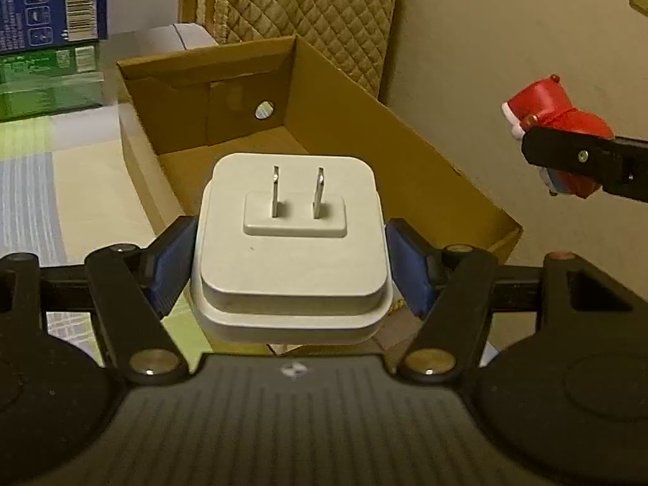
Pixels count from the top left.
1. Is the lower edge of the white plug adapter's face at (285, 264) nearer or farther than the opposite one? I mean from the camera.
Nearer
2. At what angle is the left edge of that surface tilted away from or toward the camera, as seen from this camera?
2 degrees toward
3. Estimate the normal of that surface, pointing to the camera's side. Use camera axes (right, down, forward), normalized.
x=0.09, y=-0.60, z=-0.80
